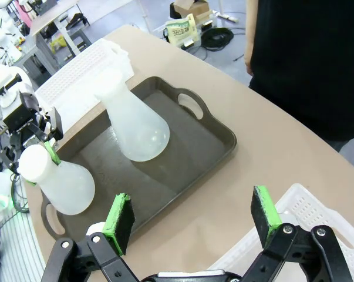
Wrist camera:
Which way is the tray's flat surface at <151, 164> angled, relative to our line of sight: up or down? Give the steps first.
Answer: Normal (right, down, forward): [-0.26, -0.50, -0.82]
Result: up
